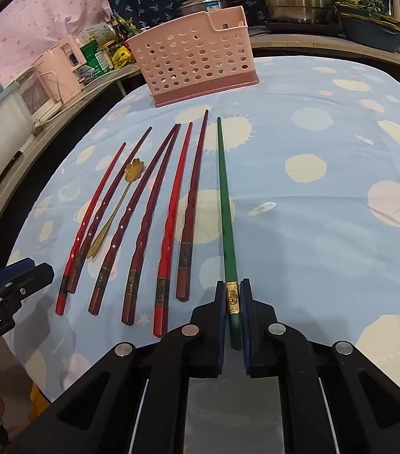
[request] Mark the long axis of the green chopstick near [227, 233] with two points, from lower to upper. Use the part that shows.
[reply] [237, 349] and [218, 117]
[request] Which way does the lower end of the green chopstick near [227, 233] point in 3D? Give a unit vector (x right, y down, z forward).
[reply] [-0.01, 0.81, -0.59]
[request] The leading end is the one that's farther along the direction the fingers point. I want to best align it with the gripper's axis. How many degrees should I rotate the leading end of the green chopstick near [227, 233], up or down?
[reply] turn it 41 degrees down
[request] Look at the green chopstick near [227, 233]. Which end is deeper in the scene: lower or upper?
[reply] upper
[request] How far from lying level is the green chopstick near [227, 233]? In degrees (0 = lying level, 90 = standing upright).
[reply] 2 degrees
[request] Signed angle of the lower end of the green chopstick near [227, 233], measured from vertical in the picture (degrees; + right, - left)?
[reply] 4
